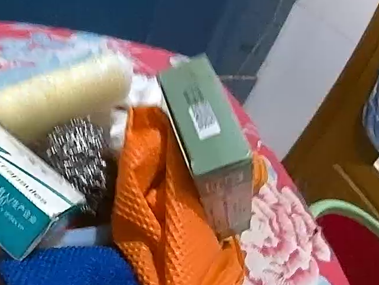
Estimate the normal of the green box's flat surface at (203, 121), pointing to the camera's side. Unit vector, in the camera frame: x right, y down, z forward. x=-0.11, y=-0.53, z=-0.84
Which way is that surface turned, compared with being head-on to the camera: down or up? Up
